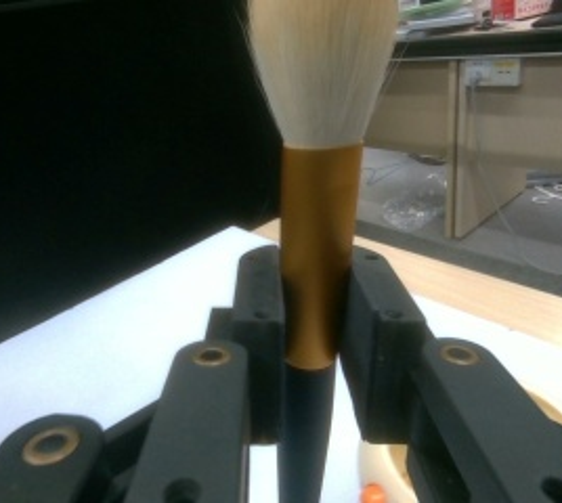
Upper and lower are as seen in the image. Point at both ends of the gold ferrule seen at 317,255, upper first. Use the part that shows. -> 322,142 and 312,368
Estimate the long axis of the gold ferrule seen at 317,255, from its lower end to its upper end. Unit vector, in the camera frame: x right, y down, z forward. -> x=0.02, y=-0.95, z=-0.32
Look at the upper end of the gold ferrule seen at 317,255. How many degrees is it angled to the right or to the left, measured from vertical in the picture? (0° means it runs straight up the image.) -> right by 3 degrees
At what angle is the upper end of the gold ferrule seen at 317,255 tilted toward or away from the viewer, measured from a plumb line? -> away by 11 degrees
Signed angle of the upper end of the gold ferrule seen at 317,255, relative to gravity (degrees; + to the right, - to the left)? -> 7
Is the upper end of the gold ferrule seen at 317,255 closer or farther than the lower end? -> closer
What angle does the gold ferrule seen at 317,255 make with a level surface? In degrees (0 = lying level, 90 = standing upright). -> 77 degrees
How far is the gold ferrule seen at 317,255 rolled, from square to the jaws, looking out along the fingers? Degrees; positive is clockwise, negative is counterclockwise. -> 0
